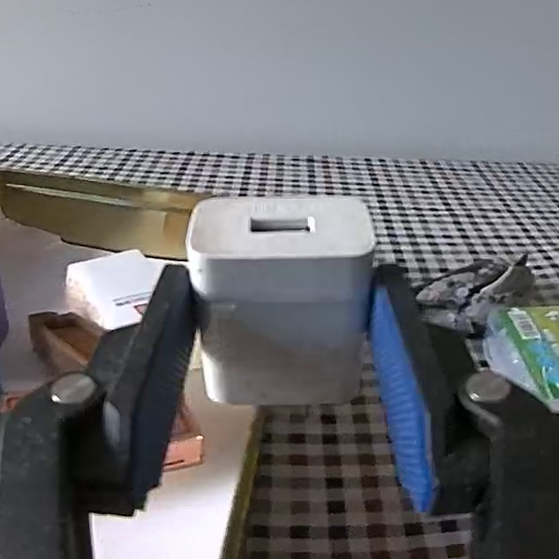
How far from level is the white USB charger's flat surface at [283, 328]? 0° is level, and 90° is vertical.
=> 80°.
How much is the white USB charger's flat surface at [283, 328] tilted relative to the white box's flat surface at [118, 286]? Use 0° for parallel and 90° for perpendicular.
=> 80°.
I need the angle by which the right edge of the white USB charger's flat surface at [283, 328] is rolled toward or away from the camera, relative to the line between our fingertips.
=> 0°.
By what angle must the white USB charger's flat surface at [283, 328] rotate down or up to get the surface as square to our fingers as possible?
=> Turn it 13° up.
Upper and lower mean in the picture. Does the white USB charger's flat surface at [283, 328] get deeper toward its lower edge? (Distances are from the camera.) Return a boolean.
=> True
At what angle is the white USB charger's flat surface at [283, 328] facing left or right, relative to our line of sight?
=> 1° right.
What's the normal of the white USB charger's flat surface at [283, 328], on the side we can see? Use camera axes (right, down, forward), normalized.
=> (0.01, 0.67, -0.74)
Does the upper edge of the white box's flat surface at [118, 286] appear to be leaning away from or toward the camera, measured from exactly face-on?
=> Away from the camera.
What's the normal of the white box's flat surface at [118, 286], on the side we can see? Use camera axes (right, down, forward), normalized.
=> (0.05, -0.85, -0.53)
